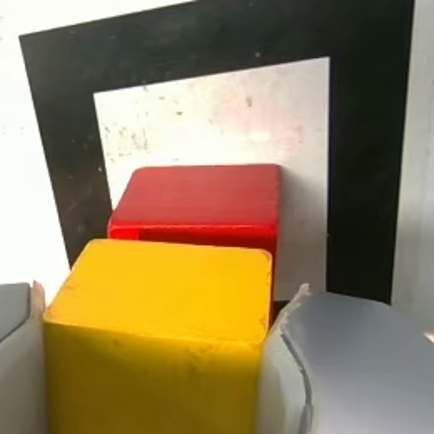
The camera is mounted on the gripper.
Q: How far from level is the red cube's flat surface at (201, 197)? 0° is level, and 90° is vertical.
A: 88°.
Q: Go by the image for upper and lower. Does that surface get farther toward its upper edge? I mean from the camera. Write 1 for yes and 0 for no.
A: 1
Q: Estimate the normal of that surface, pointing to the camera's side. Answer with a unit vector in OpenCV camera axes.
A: (0.00, -0.93, -0.37)
